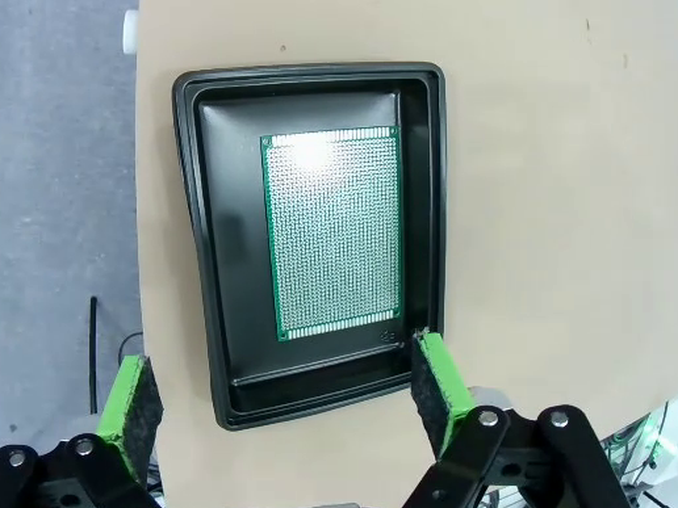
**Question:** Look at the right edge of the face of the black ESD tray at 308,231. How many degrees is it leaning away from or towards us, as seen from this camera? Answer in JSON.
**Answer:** {"direction": "away", "degrees": 19}

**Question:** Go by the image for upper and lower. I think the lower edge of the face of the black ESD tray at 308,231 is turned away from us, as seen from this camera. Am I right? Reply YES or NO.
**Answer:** YES

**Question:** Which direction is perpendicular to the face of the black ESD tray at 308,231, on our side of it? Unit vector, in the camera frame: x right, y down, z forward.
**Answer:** (0.38, 0.28, -0.88)

